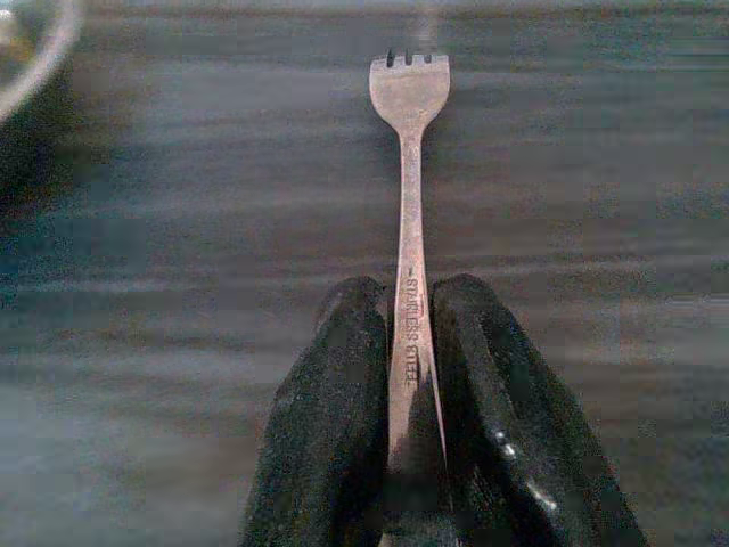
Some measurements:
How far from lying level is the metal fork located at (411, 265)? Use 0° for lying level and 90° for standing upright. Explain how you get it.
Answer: Ends: lower (414, 475); upper (407, 54)
Axis, upper to lower (right, down, forward): [-0.04, 0.85, -0.53]
Up: [0.02, -0.53, -0.84]
Result: 1 degree
